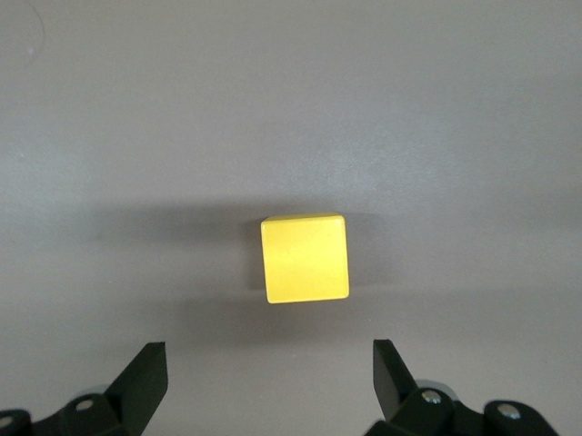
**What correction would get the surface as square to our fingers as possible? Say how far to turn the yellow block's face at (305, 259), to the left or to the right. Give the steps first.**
Normal (right, down, forward): (-0.05, 0.06, -1.00)
Fingers: (0.00, -0.11, 0.99)
Result: turn it 3 deg to the right

